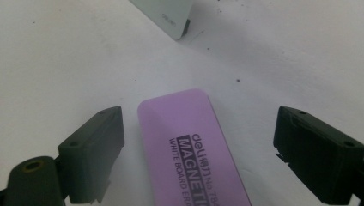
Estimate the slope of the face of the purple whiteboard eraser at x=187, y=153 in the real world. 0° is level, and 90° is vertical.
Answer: 4 degrees
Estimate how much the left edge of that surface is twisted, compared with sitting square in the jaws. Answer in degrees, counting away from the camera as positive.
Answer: 3
